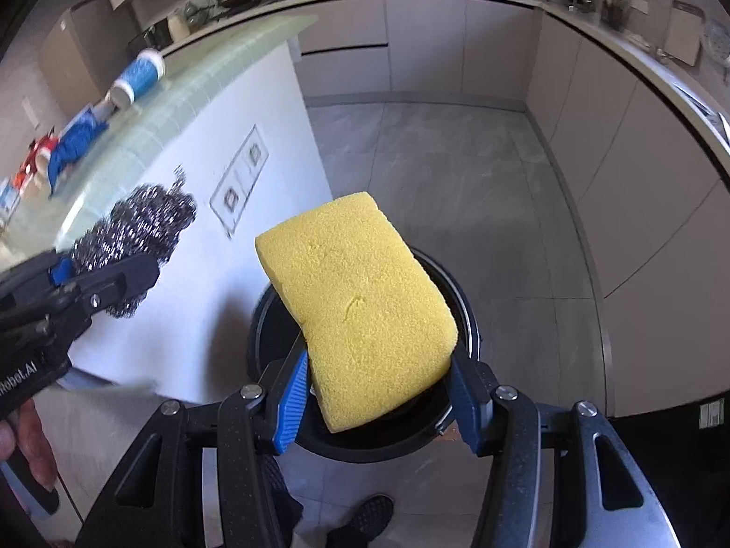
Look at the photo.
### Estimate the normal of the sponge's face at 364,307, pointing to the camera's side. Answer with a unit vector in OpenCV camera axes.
(-0.08, -0.49, -0.87)

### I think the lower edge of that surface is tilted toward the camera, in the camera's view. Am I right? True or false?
True.

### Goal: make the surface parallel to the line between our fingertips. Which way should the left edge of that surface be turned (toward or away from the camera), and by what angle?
Turn it toward the camera by 3°.

